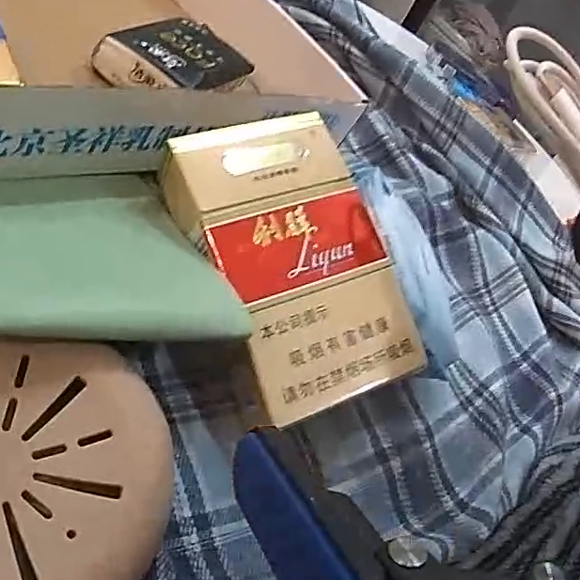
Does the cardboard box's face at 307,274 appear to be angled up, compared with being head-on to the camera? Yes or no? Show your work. Normal (right, down, forward): [0.44, -0.25, -0.86]
Result: yes
